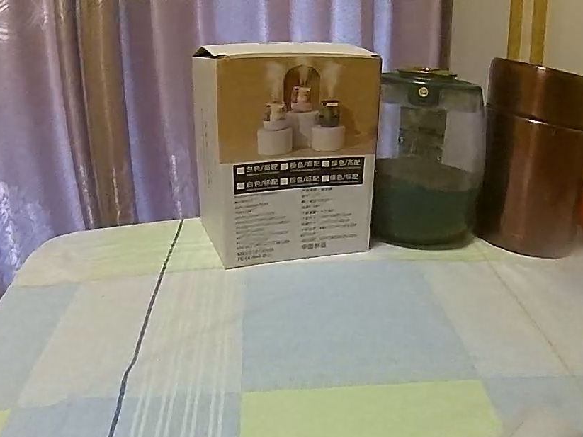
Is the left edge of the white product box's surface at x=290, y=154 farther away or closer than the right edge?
Closer
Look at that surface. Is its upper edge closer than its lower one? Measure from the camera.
Yes
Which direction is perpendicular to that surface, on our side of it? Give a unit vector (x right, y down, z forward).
(0.28, 0.31, -0.91)
